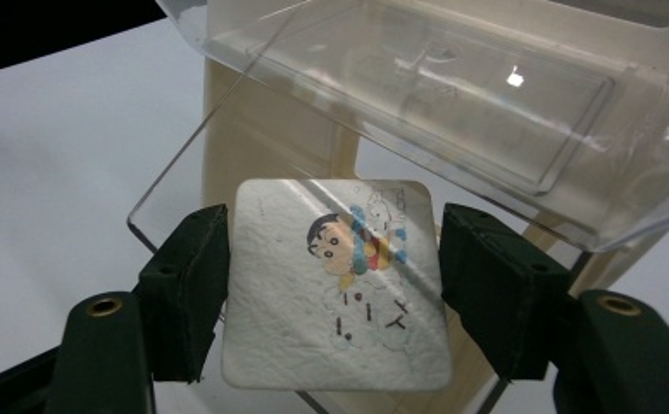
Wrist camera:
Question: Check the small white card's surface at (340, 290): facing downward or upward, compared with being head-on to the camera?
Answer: up

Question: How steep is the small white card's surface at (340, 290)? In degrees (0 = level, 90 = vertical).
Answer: 20°

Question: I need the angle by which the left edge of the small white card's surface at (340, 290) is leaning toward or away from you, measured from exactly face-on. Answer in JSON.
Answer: {"direction": "toward", "degrees": 3}

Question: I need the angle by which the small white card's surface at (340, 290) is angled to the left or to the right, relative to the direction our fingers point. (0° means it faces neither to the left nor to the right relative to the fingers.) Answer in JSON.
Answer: {"direction": "left", "degrees": 3}

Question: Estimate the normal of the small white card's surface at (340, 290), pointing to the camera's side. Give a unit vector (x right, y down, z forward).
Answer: (0.04, -0.39, -0.92)

